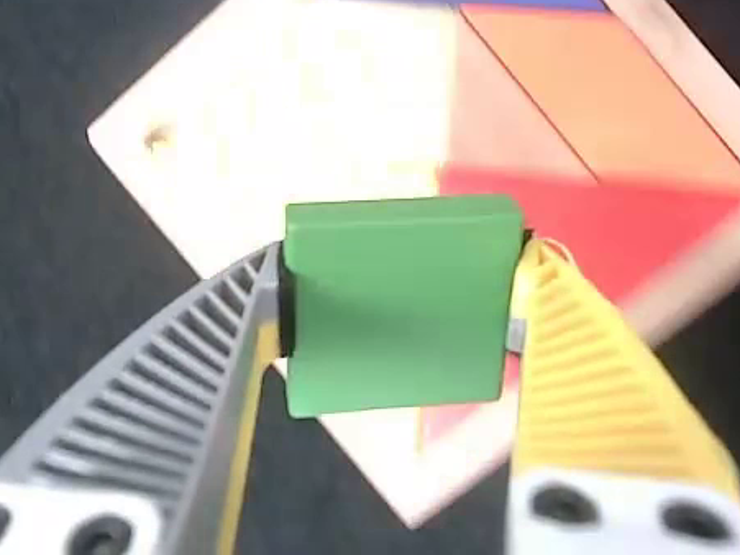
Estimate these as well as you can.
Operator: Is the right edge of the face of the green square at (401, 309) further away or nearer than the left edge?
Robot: further away
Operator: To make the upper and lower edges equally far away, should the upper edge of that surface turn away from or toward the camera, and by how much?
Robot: turn it away from the camera by 32°
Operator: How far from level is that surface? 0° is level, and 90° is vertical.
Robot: 20°
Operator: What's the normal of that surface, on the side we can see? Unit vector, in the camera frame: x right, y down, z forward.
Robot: [0.15, 0.49, -0.86]
